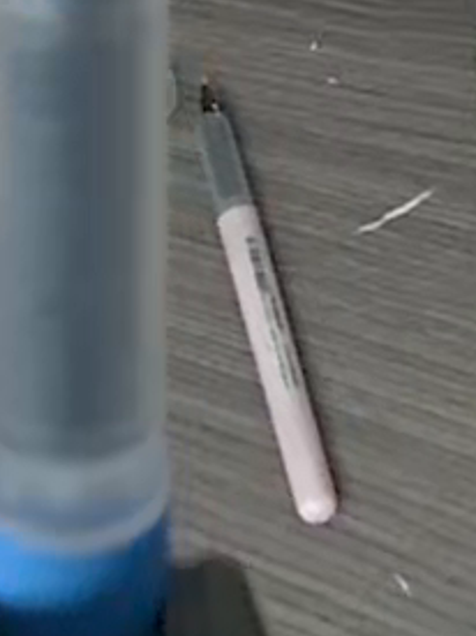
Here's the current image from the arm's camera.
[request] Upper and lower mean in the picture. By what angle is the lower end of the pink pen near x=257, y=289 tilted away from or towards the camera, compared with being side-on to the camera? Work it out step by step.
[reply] Ends: lower x=321, y=523; upper x=199, y=74
Axis, upper to lower (right, down, forward): (0.23, 0.85, -0.48)
Result: 30 degrees towards
